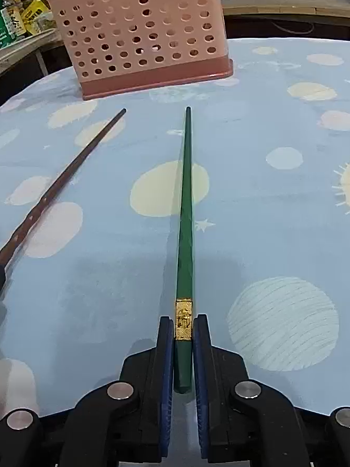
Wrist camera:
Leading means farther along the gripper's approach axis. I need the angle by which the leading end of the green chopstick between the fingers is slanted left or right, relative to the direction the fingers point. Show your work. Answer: Ends: upper (188, 107); lower (182, 393)
Axis, lower to upper (right, down, forward): x=0.04, y=-0.69, z=0.72
Fingers: x=0.03, y=-0.21, z=0.98
Result: right by 1°
